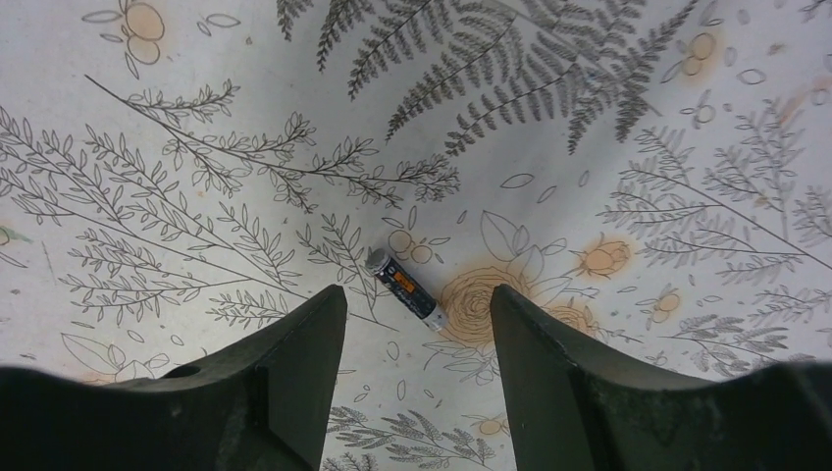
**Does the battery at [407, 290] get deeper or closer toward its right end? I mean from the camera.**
Deeper.

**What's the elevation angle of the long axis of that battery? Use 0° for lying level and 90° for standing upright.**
3 degrees.

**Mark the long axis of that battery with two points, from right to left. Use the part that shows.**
[444, 326] and [370, 253]

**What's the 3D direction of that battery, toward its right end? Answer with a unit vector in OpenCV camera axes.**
(0.60, 0.66, 0.45)

